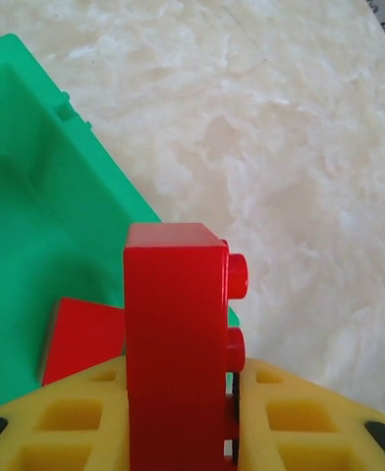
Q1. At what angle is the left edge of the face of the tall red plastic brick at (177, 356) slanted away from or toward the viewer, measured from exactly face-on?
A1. 4 deg toward the viewer.

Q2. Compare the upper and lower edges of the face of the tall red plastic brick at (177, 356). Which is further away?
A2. The lower edge.

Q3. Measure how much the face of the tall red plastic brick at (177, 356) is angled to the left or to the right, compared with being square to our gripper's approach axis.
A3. 5 deg to the right.

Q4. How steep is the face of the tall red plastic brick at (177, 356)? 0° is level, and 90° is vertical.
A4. 31 deg.

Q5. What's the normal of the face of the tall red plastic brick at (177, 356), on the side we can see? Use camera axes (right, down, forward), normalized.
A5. [0.10, 0.18, -0.98]

